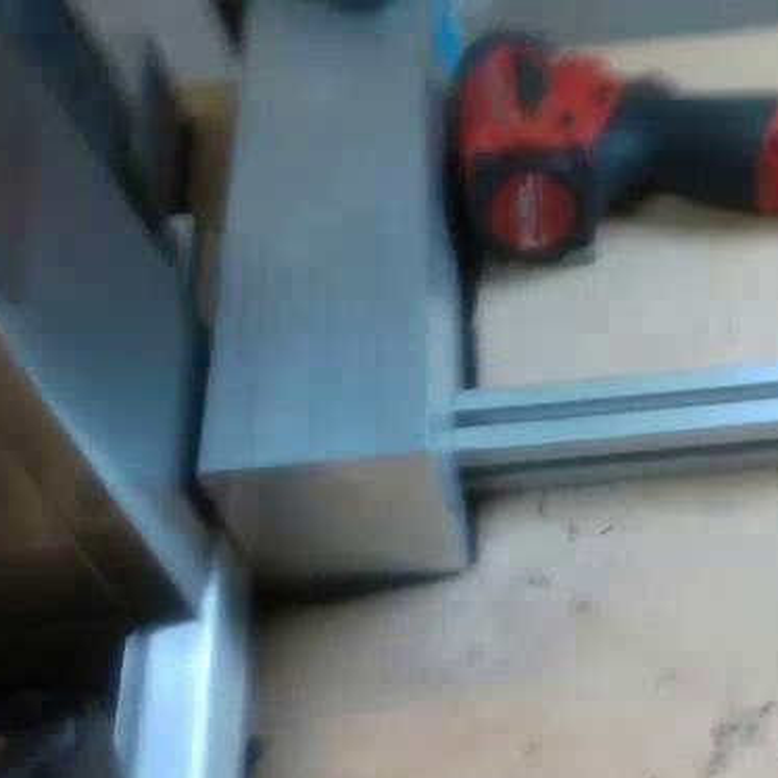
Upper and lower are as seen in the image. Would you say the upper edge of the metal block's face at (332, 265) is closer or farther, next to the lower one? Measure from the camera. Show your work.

Normal (right, down, forward): (-0.20, -0.64, -0.74)
Result: farther

